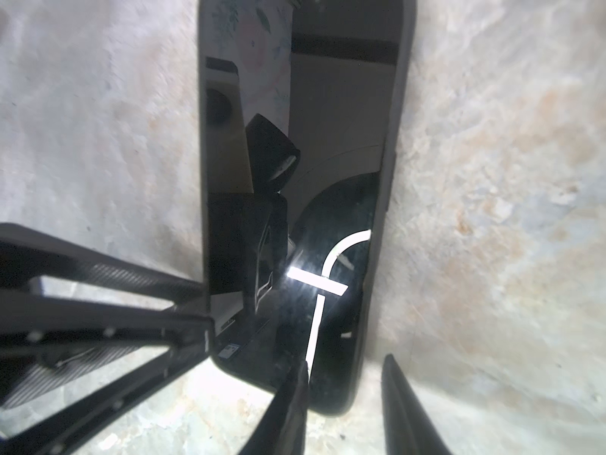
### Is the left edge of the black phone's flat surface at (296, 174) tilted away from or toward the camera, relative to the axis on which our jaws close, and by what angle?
17 deg away from the camera

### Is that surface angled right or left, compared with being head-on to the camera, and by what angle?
27 deg left

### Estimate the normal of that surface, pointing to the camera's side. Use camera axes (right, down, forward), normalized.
(-0.44, 0.18, -0.88)

